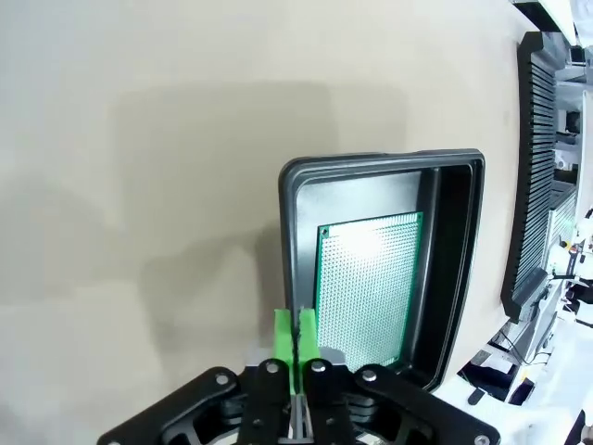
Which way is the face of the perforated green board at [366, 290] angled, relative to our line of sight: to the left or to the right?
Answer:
right
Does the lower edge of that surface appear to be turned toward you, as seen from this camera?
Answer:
no
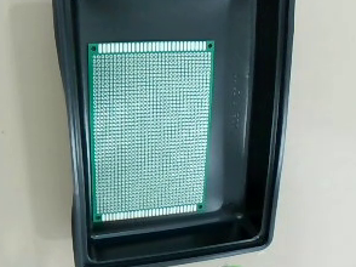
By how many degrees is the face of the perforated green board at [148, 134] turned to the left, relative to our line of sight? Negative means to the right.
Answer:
-16
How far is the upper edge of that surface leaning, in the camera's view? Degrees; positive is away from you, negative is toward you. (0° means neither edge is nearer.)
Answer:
-21
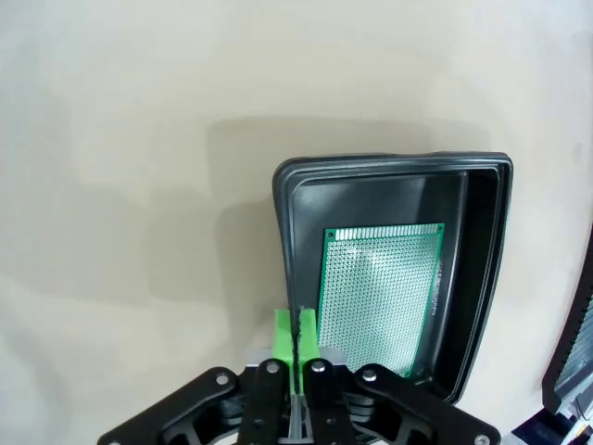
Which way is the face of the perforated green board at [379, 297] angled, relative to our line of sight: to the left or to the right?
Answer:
right
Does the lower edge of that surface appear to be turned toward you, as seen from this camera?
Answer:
no
